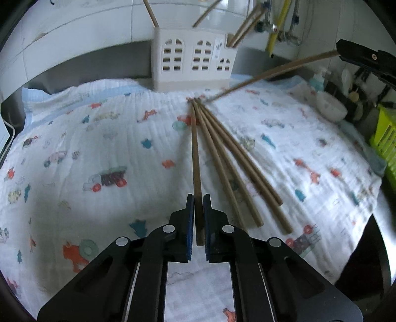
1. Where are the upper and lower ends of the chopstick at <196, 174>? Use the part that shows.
<192, 102> and <200, 245>
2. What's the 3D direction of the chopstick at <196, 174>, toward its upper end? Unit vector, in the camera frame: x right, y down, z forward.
x=-0.05, y=-0.71, z=0.70
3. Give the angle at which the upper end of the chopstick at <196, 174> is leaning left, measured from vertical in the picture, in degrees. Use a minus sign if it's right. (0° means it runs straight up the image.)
3
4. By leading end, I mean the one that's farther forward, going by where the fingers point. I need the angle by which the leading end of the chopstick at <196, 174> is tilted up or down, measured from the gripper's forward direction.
Up by 30°.
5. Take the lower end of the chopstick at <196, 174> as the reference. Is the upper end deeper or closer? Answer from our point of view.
Deeper.
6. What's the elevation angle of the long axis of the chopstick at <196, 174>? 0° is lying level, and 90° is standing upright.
3°.
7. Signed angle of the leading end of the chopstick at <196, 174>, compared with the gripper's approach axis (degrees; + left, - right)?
3
